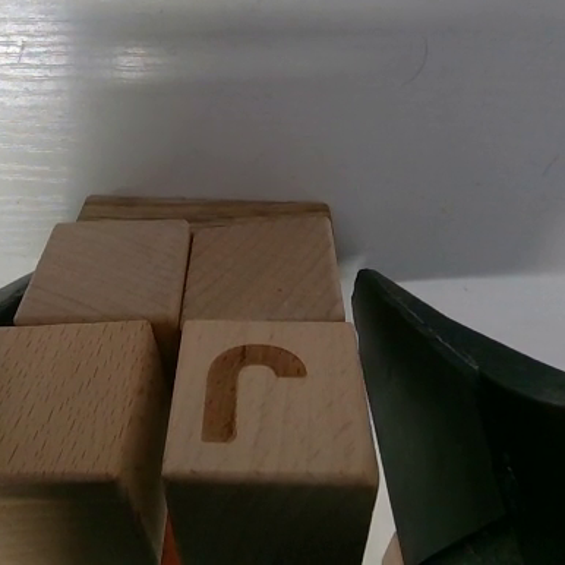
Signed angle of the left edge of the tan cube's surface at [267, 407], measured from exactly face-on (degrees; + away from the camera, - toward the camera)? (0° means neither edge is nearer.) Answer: -1
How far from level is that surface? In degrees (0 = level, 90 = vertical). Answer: 89 deg.
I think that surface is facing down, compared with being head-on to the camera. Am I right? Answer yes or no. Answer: No.
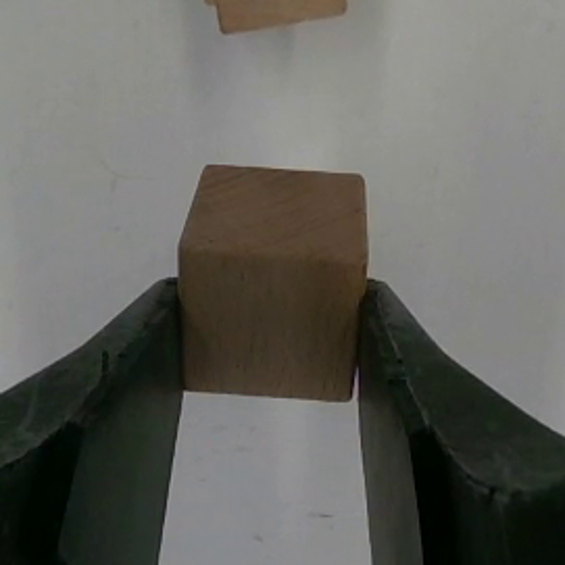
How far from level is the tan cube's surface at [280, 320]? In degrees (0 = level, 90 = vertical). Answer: 4 deg.
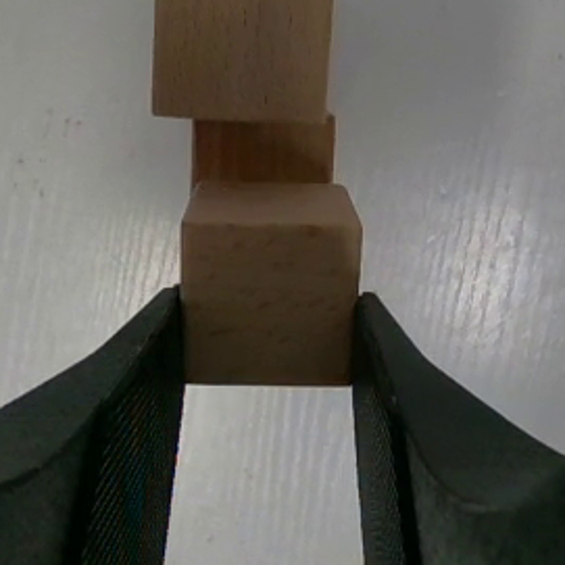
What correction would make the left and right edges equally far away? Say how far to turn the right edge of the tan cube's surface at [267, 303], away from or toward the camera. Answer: Turn it toward the camera by 1 deg.
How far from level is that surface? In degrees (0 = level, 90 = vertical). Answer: 1 deg.
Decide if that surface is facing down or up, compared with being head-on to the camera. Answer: Down.
